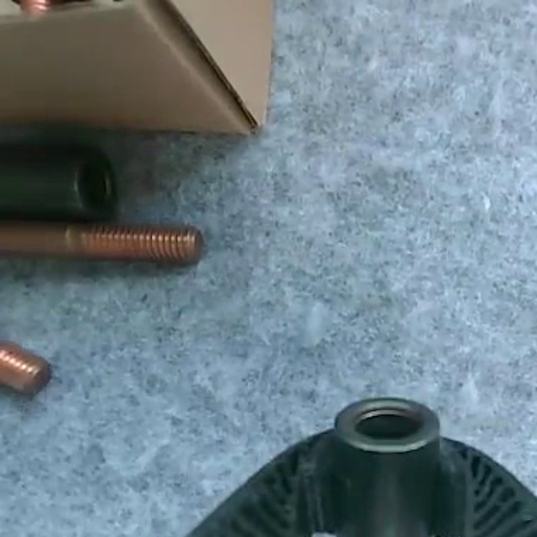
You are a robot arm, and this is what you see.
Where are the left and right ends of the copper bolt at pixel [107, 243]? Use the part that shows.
[0, 237] and [203, 249]
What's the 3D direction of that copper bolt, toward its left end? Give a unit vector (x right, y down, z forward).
(-0.98, -0.05, 0.18)
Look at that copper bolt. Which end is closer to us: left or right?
right
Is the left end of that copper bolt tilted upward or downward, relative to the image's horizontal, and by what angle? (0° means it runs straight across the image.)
up by 4°
